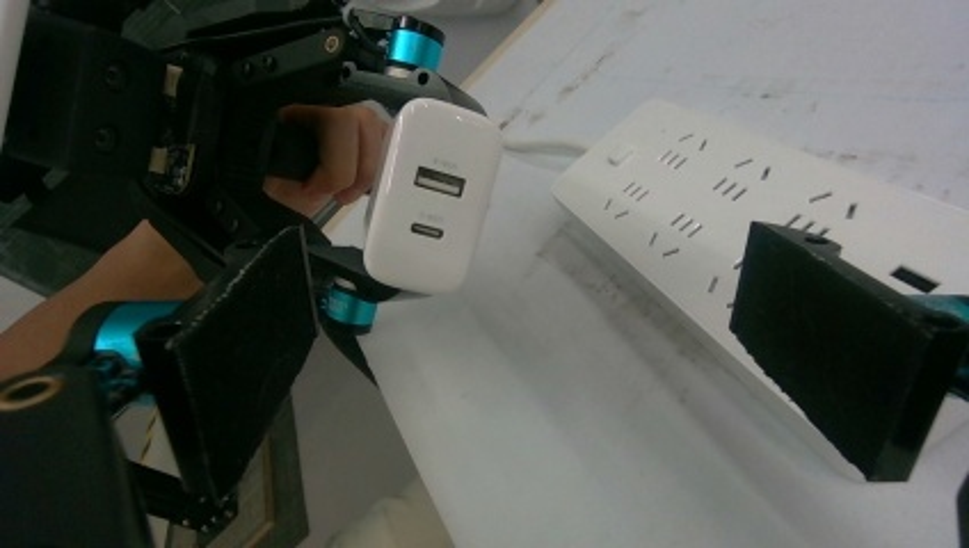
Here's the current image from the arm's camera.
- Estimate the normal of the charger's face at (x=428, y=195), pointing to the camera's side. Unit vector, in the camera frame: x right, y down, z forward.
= [0.13, 0.20, -0.97]
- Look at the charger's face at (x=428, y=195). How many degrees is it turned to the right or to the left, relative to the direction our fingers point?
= to the right by 7°
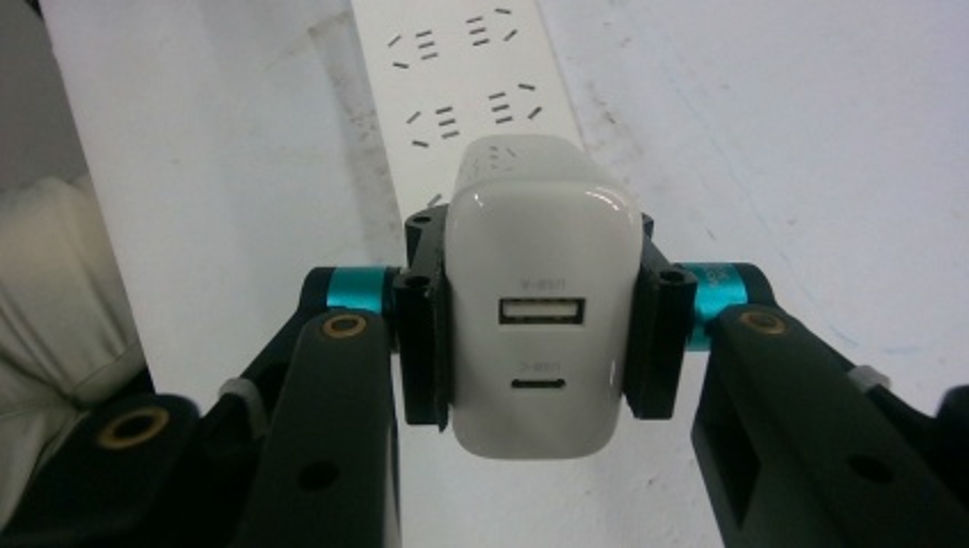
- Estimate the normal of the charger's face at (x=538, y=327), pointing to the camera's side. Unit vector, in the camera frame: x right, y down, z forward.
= [-0.08, 0.42, -0.90]
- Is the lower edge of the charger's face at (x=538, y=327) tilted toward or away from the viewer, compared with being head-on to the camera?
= away from the viewer
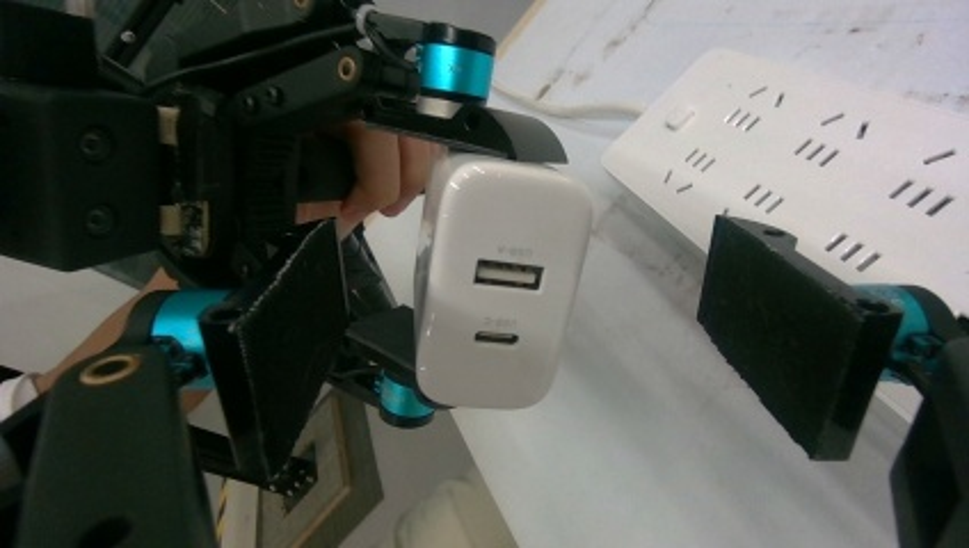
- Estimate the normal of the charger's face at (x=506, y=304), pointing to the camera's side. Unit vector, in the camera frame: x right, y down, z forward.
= [0.04, 0.33, -0.94]
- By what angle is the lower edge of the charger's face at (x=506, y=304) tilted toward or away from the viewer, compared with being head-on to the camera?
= away from the viewer by 23°
